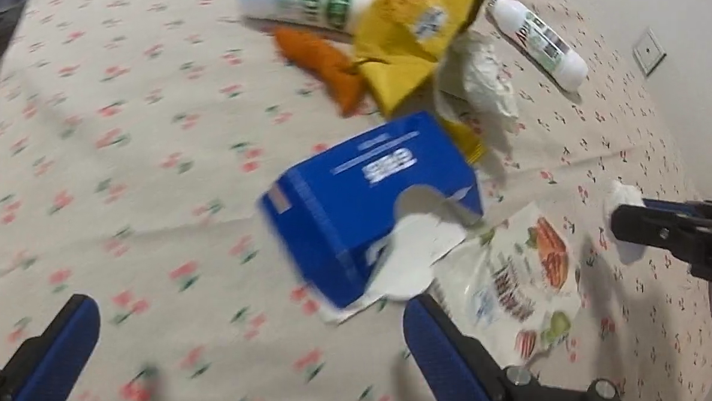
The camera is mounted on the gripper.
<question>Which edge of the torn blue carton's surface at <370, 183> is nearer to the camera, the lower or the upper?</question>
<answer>Lower.</answer>
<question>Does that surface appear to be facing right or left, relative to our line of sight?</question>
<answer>Right.</answer>
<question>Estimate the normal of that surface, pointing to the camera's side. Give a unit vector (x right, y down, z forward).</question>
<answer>x=0.24, y=-0.43, z=-0.87</answer>
